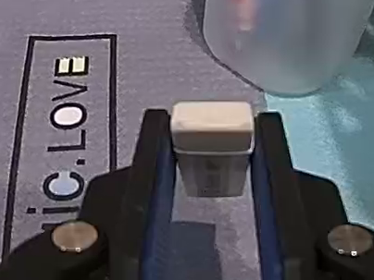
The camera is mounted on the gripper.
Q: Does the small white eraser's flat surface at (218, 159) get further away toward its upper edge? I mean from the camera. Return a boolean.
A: False
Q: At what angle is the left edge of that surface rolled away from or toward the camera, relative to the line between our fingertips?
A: 1 degree away
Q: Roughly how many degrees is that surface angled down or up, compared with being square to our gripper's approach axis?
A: 22 degrees down
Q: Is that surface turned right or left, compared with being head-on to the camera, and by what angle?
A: 2 degrees left
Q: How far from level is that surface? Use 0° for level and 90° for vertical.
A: 88 degrees
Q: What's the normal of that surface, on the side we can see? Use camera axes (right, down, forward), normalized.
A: x=-0.06, y=0.80, z=-0.60
